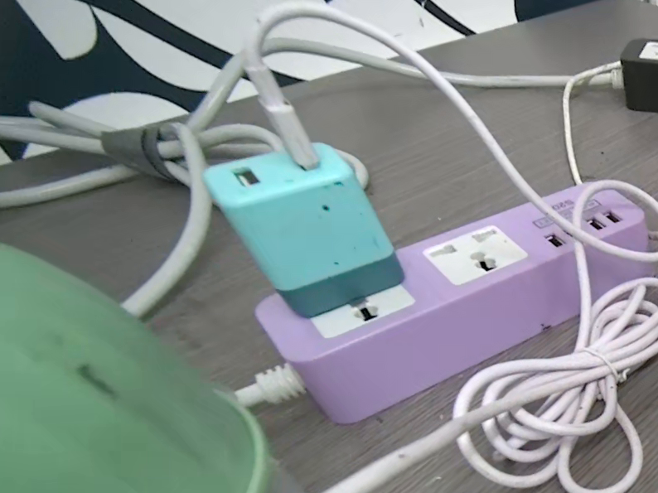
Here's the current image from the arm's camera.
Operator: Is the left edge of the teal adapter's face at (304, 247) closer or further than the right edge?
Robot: closer
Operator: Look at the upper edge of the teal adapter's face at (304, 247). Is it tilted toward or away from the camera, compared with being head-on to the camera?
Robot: toward the camera
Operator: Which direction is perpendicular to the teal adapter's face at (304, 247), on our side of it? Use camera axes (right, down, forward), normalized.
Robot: [0.26, 0.37, -0.89]
